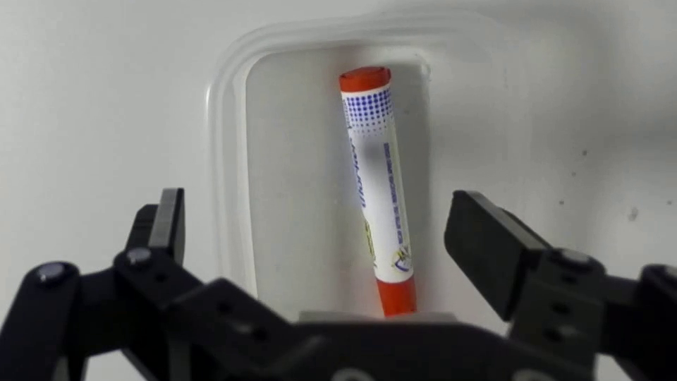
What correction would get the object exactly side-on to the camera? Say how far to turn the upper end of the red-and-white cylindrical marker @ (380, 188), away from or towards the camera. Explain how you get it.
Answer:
Ends: upper (362, 67); lower (398, 315)
Axis, lower to upper (right, down, forward): x=-0.15, y=-0.90, z=-0.40
Result: turn it 25 degrees away from the camera
